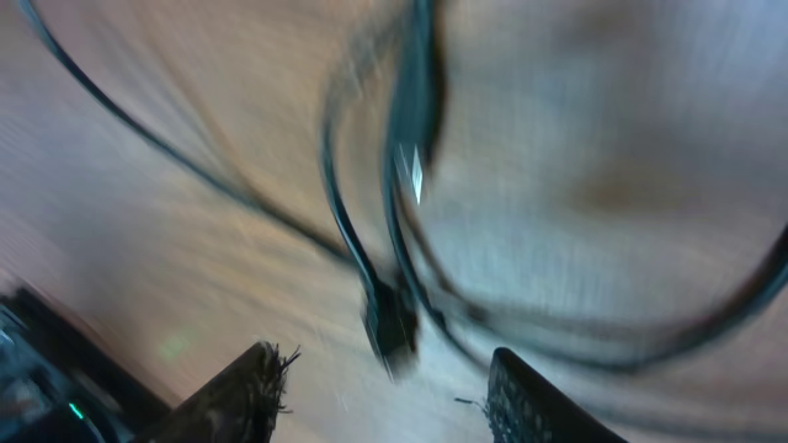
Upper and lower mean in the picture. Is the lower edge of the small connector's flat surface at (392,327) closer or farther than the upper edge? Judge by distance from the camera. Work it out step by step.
Normal (right, down, forward): (-0.44, 0.33, -0.83)
Result: Farther.

